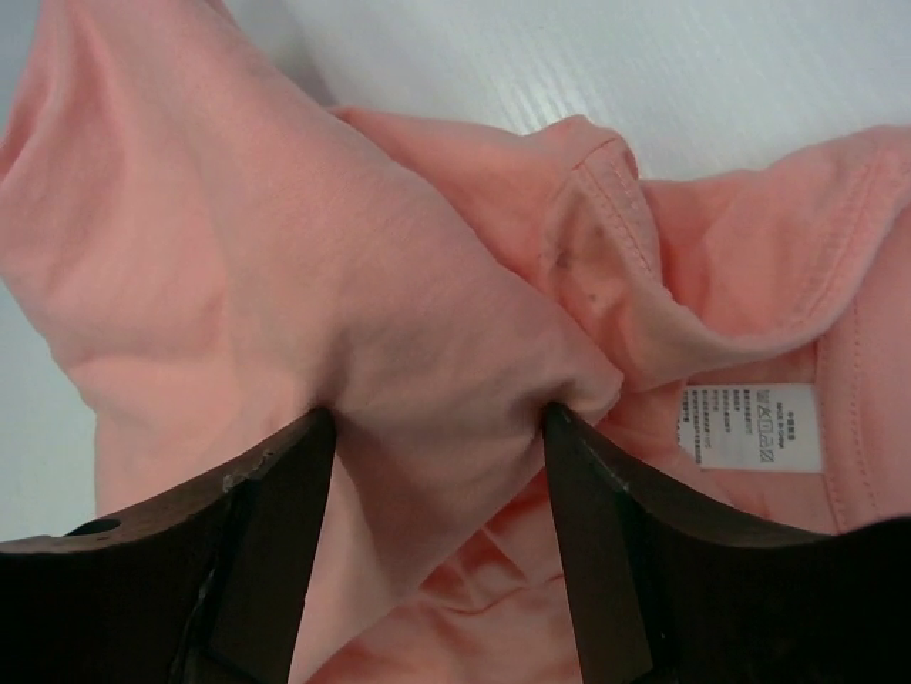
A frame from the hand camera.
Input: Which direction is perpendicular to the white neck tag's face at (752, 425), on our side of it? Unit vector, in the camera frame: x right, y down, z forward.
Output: [-0.38, 0.02, -0.93]
